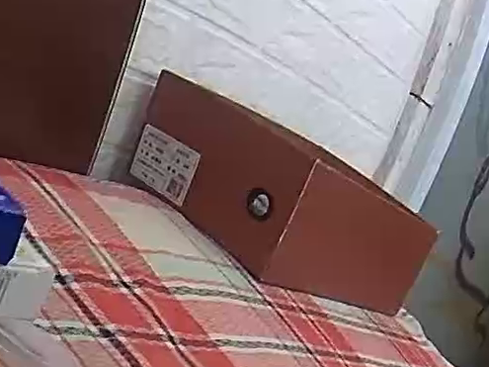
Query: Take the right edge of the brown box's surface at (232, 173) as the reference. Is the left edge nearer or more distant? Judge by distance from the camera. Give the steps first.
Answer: Normal (right, down, forward): x=-0.56, y=-0.16, z=-0.81
Result: More distant
